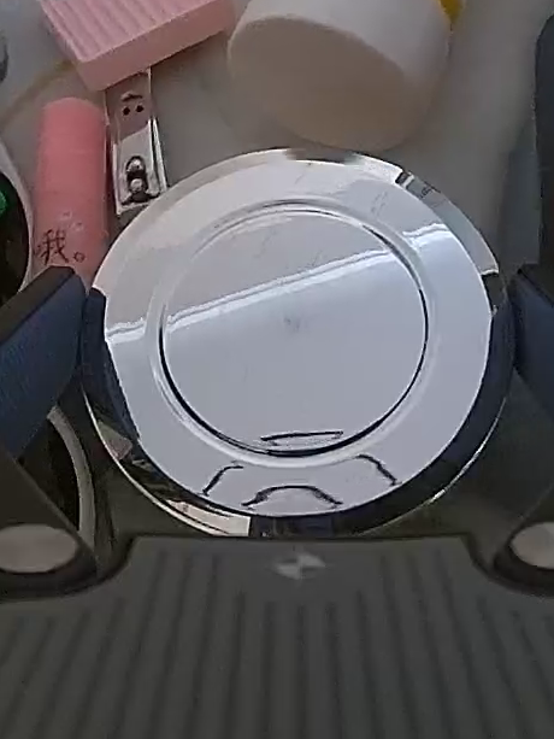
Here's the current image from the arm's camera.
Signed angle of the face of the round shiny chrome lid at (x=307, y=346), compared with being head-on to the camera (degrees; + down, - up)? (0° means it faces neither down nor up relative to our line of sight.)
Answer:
-20
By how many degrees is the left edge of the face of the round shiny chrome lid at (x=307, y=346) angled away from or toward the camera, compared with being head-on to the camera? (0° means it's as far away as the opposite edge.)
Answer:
away by 5 deg
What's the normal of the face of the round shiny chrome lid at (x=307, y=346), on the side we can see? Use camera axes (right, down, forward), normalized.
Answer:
x=-0.11, y=-0.32, z=-0.94
